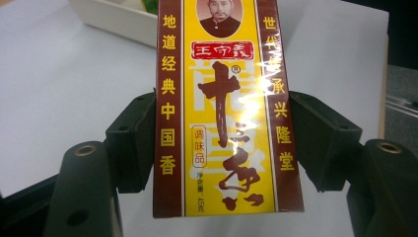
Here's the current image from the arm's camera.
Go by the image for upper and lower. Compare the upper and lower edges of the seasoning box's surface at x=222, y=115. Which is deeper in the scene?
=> Upper
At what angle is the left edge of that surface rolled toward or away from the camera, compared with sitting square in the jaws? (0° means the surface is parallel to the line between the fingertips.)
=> Toward by 3°
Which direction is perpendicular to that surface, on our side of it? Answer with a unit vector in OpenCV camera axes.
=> (0.05, -0.23, -0.97)
